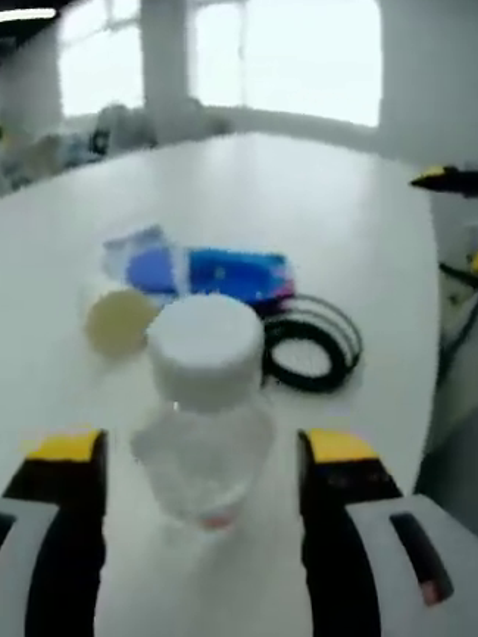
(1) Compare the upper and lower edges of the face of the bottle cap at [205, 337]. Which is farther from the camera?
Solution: Upper.
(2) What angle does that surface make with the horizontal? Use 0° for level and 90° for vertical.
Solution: 5°.
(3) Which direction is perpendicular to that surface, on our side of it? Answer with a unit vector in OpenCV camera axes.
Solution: (0.06, -0.70, -0.71)
